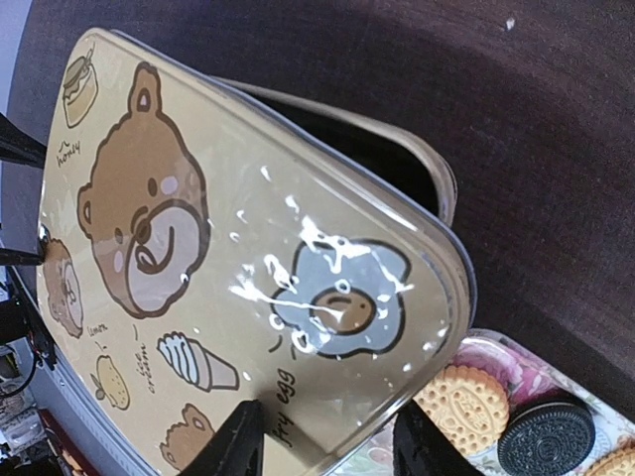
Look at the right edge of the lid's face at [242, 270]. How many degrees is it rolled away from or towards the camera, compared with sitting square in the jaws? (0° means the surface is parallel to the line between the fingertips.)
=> 24° towards the camera
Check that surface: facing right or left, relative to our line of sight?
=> left
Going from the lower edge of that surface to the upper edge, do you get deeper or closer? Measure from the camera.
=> closer
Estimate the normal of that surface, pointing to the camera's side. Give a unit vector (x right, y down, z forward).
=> (-0.42, 0.18, -0.89)
